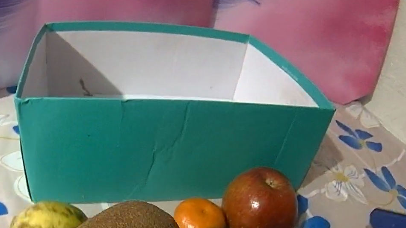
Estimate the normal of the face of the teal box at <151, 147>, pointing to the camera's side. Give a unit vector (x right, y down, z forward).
[0.31, 0.54, -0.78]
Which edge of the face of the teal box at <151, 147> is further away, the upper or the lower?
Lower
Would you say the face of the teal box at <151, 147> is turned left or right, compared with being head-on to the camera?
Right
